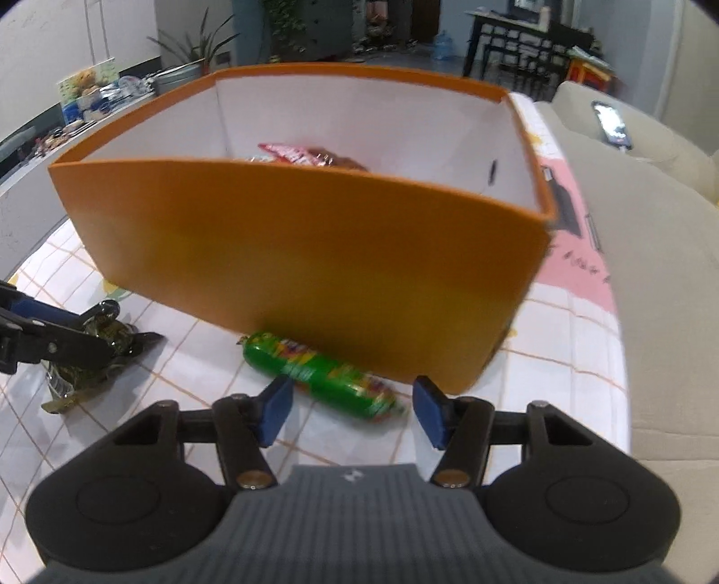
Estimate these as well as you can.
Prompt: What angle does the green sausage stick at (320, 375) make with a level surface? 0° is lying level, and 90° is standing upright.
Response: 1 degree

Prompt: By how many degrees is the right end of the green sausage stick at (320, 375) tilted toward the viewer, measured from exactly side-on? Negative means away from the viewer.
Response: 19

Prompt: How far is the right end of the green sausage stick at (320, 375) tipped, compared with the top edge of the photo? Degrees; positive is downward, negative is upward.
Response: 26

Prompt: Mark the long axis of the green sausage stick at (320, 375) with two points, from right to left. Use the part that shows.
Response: (400, 413) and (242, 335)

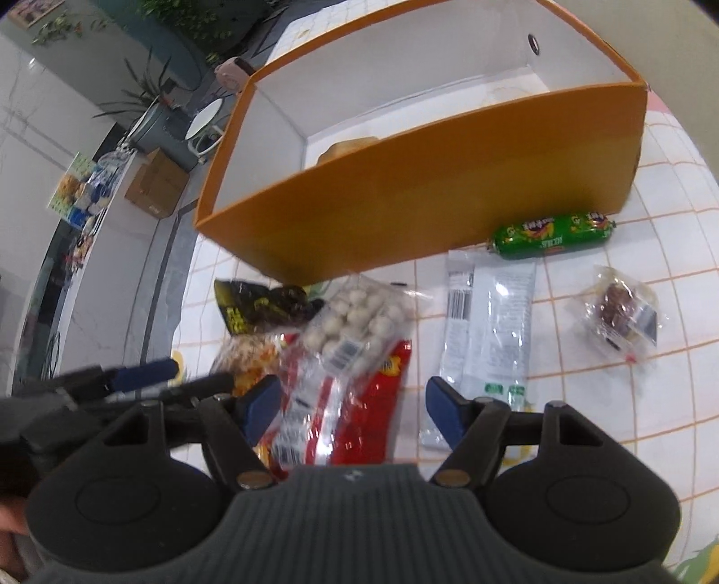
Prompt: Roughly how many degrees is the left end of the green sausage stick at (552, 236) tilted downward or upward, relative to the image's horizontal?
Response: 10 degrees downward

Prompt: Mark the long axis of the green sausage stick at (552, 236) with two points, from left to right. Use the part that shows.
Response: (488, 248) and (616, 226)

